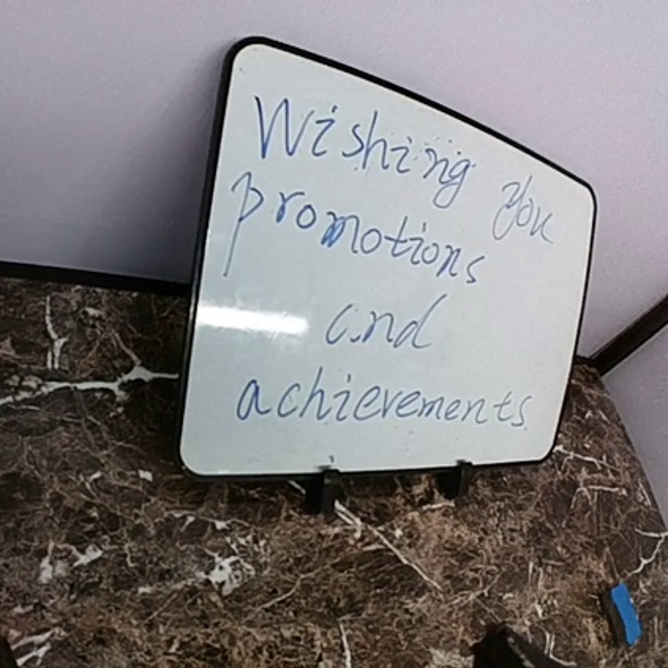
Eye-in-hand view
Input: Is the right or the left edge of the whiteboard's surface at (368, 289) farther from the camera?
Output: Right.
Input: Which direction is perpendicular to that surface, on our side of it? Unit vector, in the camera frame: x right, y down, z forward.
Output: (0.53, 0.15, -0.84)
